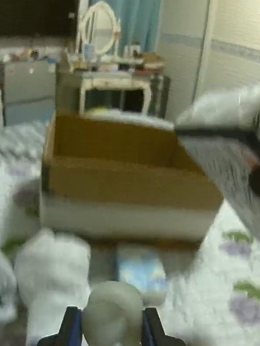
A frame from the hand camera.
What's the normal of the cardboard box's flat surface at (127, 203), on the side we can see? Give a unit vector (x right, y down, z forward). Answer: x=0.22, y=0.45, z=-0.86
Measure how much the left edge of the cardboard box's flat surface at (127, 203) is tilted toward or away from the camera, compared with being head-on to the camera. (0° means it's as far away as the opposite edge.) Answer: Toward the camera by 15 deg
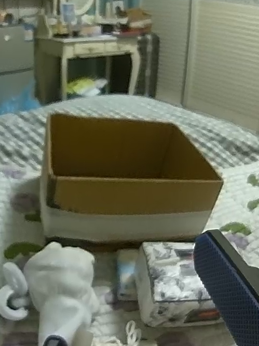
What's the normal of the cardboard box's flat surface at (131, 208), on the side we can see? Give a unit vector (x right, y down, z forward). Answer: x=0.27, y=0.50, z=-0.82
